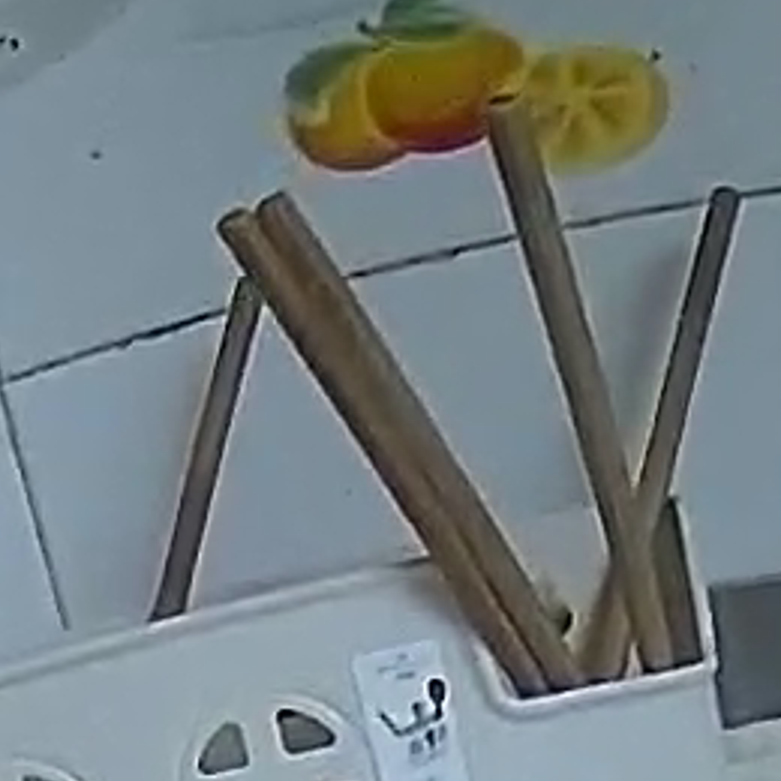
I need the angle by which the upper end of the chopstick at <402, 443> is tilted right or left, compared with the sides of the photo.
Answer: Left by 32 deg
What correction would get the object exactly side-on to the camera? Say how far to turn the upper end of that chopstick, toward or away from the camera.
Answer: Turn it away from the camera by 27 deg
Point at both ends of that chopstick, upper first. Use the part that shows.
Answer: <249, 201> and <551, 692>
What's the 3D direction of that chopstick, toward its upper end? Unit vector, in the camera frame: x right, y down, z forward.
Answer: (-0.45, -0.79, -0.41)
